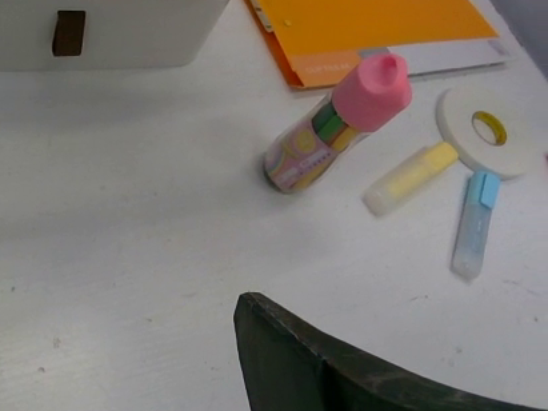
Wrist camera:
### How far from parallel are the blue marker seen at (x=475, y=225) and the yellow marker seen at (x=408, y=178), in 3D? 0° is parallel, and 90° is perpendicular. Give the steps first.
Ends: upper (x=488, y=171); lower (x=462, y=278)
Axis, lower to upper (right, down, forward): (0.33, -0.74, 0.58)
Other ends: right (x=452, y=147); left (x=368, y=207)
Other axis, left to right: (0.69, -0.46, 0.57)
Result: 27°

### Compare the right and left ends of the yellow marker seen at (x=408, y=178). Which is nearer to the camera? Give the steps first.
Ends: right (x=452, y=147); left (x=368, y=207)
Axis, left to right (right, down, forward): (0.69, -0.46, 0.57)
Result: the left end

